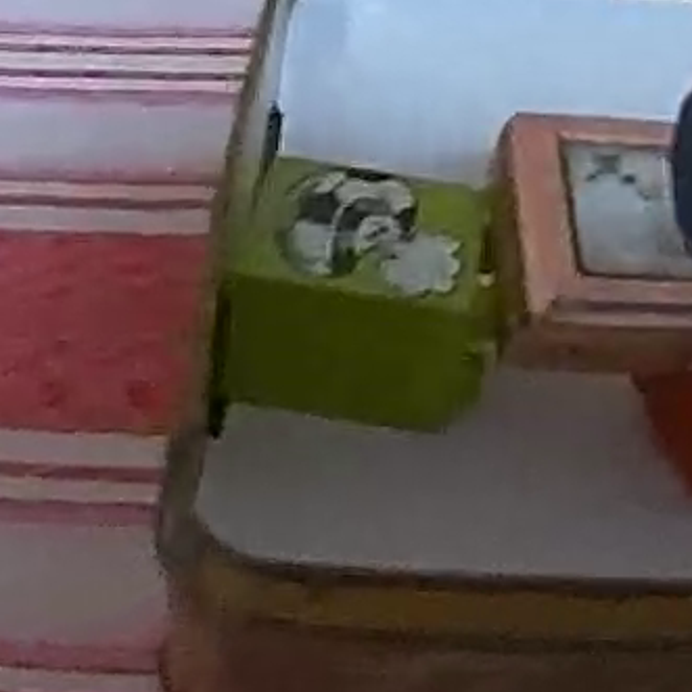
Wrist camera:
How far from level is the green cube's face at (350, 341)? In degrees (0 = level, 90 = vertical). 88°
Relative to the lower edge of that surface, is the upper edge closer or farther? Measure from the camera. Closer
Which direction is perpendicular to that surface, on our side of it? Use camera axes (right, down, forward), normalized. (-0.16, 0.70, -0.69)
